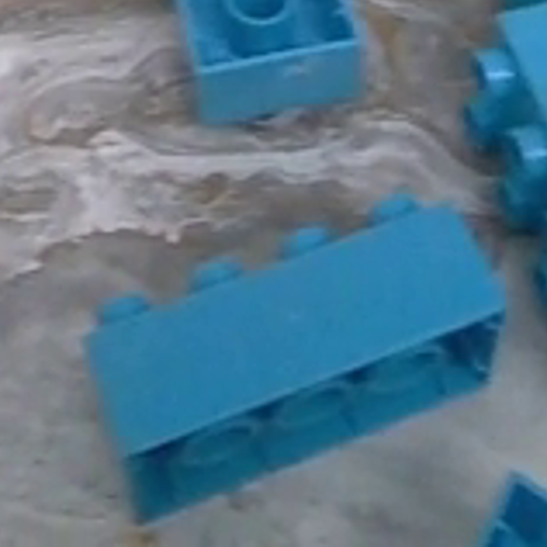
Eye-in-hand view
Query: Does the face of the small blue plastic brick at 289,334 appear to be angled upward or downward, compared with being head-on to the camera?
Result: upward
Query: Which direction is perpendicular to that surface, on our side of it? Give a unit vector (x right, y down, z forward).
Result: (0.01, -0.43, -0.91)
